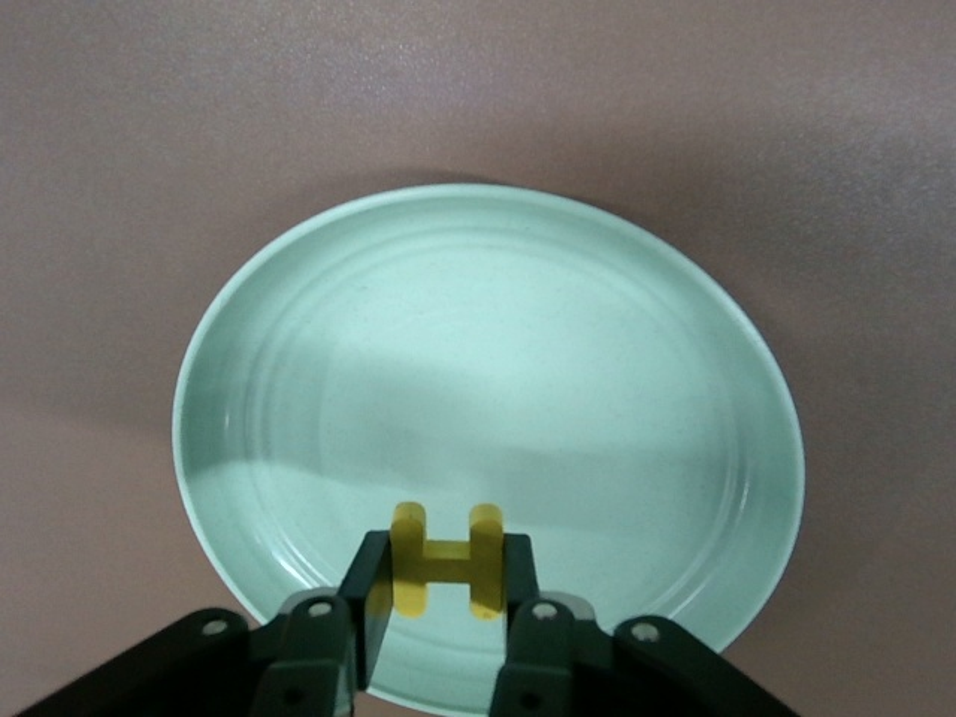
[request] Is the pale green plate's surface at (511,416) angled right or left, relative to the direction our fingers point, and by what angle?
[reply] 8 deg left
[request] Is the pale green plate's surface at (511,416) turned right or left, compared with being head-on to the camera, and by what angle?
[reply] 5 deg left
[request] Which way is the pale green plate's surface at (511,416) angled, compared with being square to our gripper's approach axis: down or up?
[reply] down
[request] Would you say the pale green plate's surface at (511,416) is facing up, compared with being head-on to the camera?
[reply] no
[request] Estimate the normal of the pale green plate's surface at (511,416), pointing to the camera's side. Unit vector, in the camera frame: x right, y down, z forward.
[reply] [-0.13, 0.37, -0.92]
